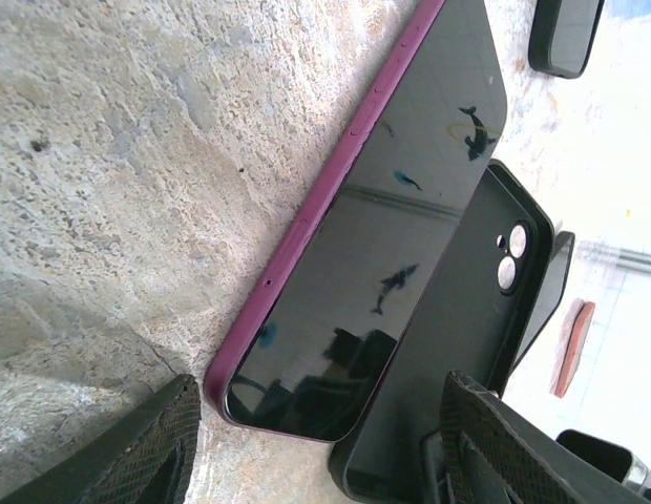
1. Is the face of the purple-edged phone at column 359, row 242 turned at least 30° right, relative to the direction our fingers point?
Yes
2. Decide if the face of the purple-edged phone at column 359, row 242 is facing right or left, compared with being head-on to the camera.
Right
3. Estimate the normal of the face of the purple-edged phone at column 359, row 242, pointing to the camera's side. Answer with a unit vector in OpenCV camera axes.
(0.73, 0.27, -0.63)
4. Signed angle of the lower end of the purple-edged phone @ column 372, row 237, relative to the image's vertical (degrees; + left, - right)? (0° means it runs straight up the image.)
28
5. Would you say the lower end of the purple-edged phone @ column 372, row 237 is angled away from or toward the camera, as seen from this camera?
Toward
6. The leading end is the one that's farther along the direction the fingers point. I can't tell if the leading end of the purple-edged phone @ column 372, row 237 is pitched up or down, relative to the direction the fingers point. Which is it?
Up
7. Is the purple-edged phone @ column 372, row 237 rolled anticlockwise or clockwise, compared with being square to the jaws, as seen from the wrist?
Clockwise
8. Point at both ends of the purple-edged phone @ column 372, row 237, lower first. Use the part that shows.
column 264, row 442 and column 493, row 7
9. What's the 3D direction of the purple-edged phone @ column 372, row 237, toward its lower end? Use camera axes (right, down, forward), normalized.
(-0.47, 0.87, -0.17)
